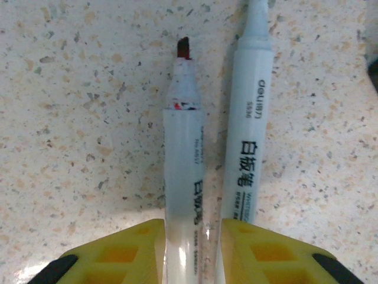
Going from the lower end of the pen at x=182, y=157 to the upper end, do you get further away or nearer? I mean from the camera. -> nearer
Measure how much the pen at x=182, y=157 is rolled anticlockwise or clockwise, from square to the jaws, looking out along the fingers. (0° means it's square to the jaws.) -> 1 degree clockwise
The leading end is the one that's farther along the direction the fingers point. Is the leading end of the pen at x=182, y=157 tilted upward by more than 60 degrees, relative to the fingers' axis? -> yes
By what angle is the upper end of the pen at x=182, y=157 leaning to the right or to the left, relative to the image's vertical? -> 0 degrees
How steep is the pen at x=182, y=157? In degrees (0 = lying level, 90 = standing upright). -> 4 degrees
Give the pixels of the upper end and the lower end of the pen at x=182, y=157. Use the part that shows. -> x=182, y=37 and x=183, y=283
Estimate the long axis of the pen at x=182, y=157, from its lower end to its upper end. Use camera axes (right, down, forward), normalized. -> [0.00, -0.99, -0.15]
